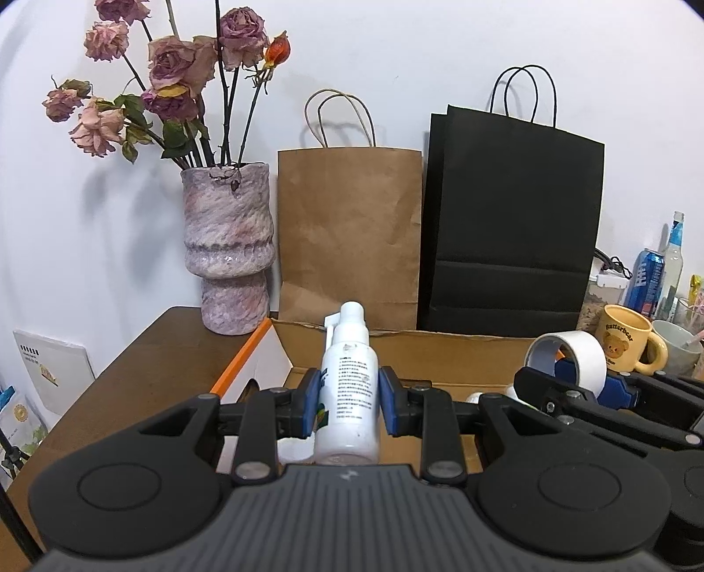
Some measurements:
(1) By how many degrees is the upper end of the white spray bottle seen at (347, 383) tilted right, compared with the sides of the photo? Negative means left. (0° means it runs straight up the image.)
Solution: 1
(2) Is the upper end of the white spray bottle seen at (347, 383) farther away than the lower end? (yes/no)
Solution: yes
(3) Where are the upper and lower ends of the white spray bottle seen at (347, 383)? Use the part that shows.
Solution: (348, 301) and (346, 465)
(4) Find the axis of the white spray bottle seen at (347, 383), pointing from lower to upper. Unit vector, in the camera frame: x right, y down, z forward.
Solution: [0.00, -0.51, 0.86]
